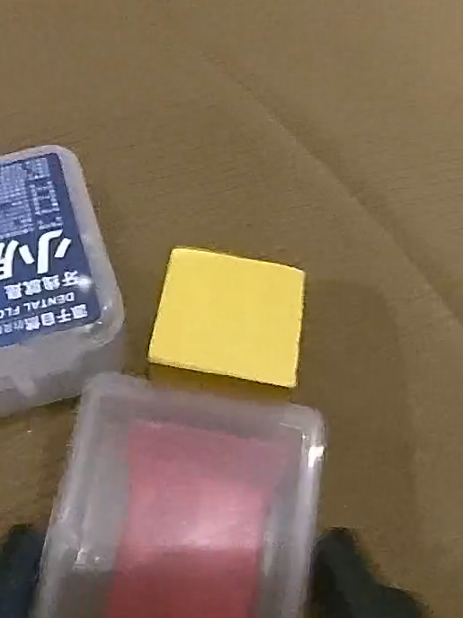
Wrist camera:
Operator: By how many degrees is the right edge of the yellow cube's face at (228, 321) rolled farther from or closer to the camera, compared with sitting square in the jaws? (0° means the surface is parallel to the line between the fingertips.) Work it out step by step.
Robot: Normal (right, down, forward): (0.13, -0.53, -0.84)
Line between the fingertips: (0.99, 0.02, 0.10)
Result: Farther from the camera by 2°.
